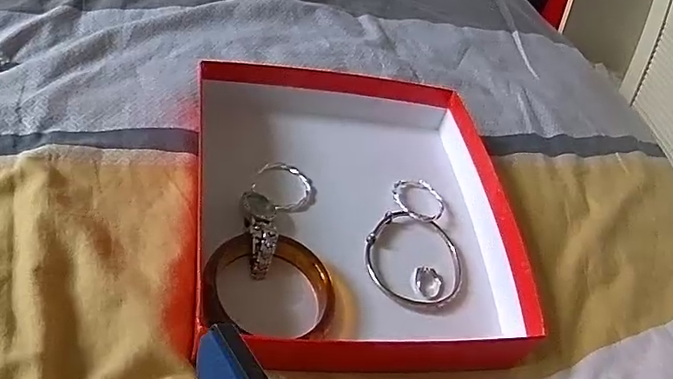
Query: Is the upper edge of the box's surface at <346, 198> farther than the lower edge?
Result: Yep
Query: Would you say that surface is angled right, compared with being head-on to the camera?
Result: Yep
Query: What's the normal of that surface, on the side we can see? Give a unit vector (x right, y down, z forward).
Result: (0.29, -0.66, -0.69)
